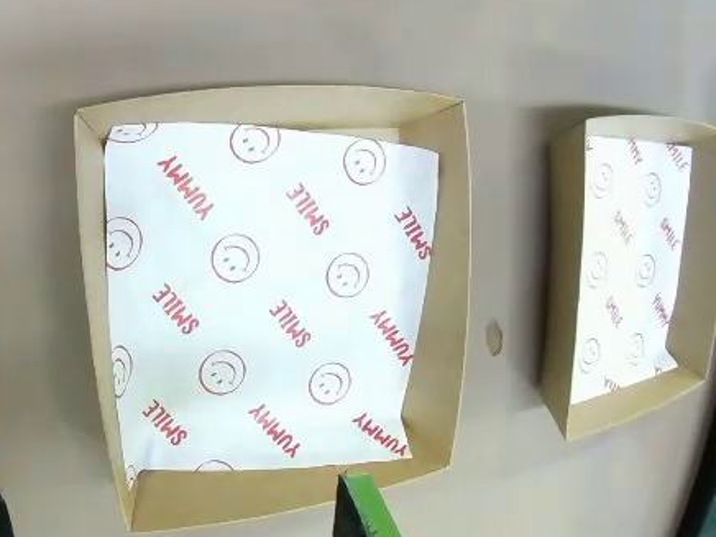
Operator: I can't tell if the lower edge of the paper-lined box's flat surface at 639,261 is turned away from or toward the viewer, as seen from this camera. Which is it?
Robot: away from the viewer
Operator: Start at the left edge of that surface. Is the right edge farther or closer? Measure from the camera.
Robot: farther
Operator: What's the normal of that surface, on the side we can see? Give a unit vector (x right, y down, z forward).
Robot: [0.42, 0.18, -0.89]
